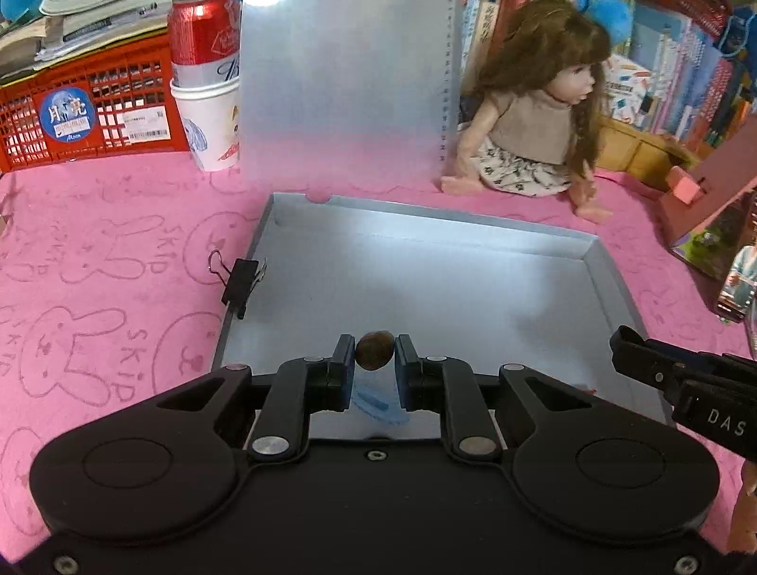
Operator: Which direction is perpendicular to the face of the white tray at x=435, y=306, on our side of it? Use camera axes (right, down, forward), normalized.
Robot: (0.15, -0.59, -0.80)
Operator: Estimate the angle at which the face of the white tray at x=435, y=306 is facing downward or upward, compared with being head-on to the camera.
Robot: 35° up.
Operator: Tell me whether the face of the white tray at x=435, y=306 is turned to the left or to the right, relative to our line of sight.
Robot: Right.
